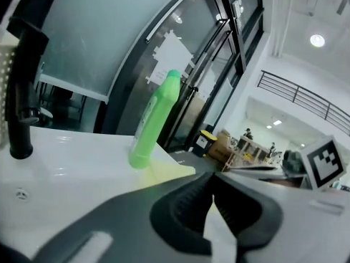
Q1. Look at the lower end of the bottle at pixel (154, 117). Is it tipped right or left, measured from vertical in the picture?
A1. left

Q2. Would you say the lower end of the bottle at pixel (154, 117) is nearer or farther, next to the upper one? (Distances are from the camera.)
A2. farther

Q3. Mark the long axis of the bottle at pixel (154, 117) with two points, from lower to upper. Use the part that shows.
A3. (135, 168) and (178, 71)

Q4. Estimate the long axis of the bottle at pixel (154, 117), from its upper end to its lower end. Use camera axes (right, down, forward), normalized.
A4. [-0.41, 0.88, 0.22]

